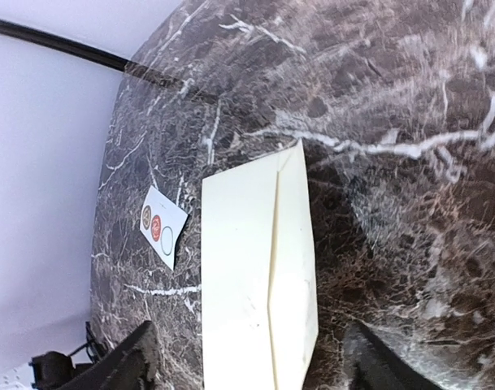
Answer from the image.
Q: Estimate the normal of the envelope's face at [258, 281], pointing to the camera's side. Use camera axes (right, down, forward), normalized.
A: (-0.72, -0.16, -0.67)
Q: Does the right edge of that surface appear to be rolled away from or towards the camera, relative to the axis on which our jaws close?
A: Towards.
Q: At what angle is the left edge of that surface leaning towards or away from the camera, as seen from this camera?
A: Away by 44°.
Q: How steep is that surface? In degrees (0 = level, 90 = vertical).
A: 0°.
